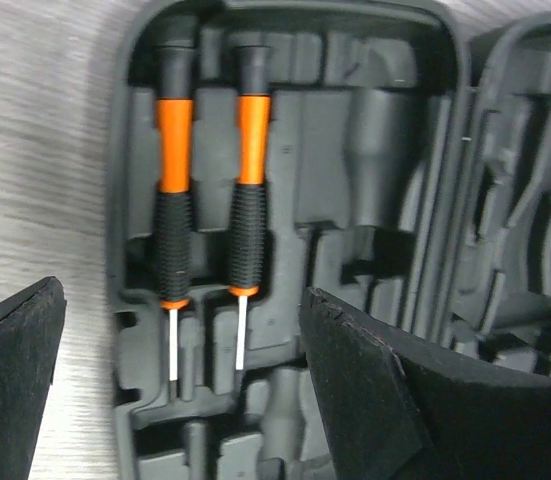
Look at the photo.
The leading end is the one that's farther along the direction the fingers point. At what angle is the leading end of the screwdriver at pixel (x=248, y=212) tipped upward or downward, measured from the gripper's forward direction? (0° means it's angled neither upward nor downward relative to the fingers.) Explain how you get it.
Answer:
Ends: upper (x=257, y=46); lower (x=239, y=370)
Axis, lower to upper (right, down, forward): (0.07, -0.95, -0.30)
Fingers: (-0.13, -0.76, 0.63)
Result: 58 degrees upward
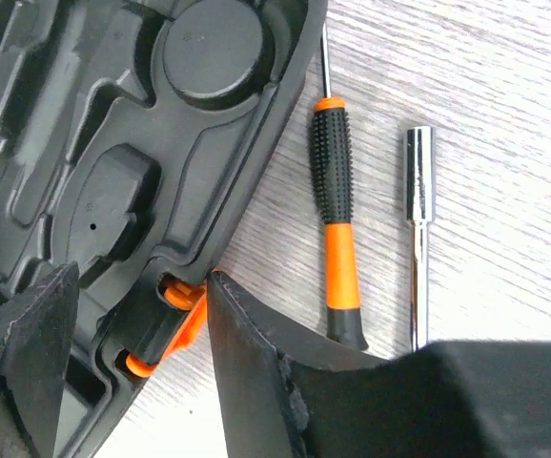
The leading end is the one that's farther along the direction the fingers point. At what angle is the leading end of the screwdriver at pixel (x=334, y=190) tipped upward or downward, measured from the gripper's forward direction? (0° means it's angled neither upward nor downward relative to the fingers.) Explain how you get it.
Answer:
Ends: upper (x=321, y=26); lower (x=345, y=349)
Axis, lower to upper (right, down, forward): (-0.07, -1.00, -0.01)
Fingers: (-0.18, -0.77, 0.61)
Result: 39 degrees upward
